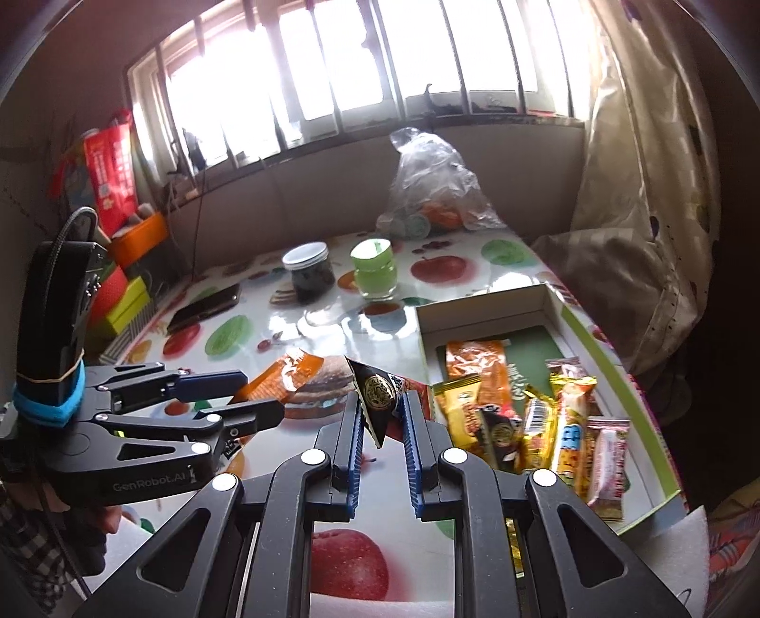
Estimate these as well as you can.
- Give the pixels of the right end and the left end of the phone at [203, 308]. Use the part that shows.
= [242, 291] and [165, 327]
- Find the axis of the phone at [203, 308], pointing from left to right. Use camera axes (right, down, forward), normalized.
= [0.92, -0.35, 0.17]
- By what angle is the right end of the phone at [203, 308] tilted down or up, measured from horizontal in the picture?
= 25 degrees up
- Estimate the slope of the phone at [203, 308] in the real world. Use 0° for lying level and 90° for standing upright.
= 0 degrees
